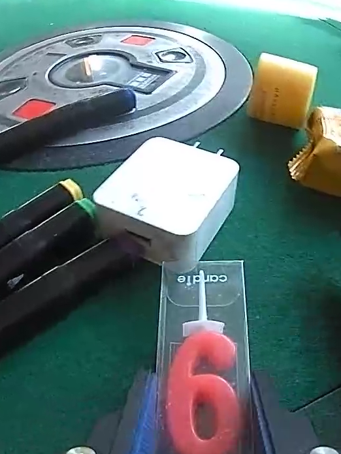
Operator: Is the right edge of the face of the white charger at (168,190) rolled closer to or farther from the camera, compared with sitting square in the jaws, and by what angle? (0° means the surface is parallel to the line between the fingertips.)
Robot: 2° farther
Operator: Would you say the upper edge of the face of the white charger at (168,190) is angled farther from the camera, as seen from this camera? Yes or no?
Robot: Yes
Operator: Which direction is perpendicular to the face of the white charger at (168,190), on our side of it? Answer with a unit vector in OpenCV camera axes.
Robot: (-0.01, -0.68, -0.73)
